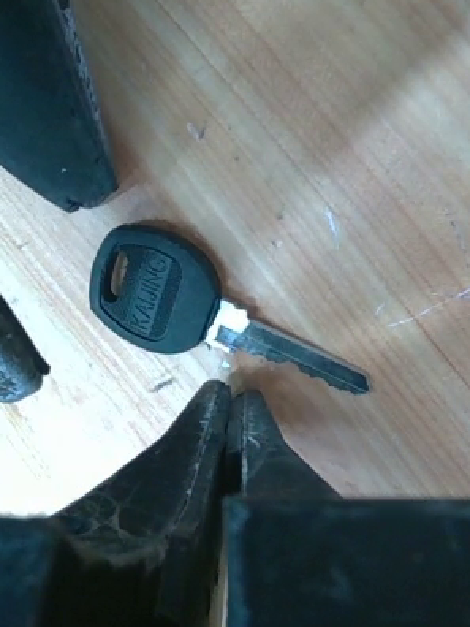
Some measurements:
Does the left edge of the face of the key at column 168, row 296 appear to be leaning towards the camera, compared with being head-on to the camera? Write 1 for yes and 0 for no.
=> 0
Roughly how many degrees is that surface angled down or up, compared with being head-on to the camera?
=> Down by 17°.
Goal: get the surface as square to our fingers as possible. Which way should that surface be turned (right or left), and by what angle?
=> Turn it right by 15°.
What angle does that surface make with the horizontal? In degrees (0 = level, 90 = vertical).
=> 6°.
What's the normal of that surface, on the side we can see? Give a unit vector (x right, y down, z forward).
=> [-0.27, 0.29, -0.92]
